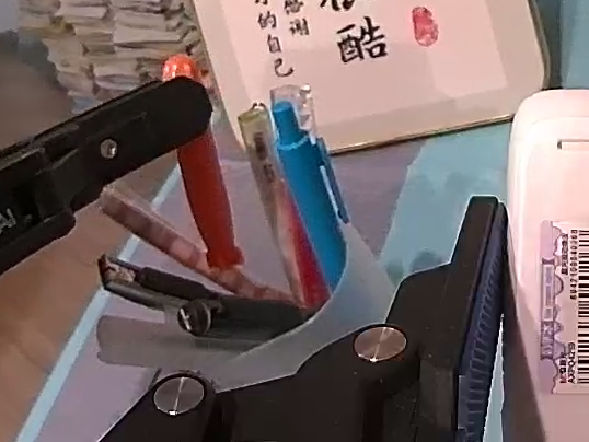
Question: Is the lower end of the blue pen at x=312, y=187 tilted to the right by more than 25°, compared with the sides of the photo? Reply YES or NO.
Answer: NO

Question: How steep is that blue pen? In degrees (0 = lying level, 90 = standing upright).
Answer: 71°

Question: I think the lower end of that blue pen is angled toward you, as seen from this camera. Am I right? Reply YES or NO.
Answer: NO

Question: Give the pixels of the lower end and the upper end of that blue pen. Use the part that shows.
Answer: x=345, y=287 and x=283, y=86

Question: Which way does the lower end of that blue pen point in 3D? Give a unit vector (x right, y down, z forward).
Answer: (0.27, 0.83, 0.50)

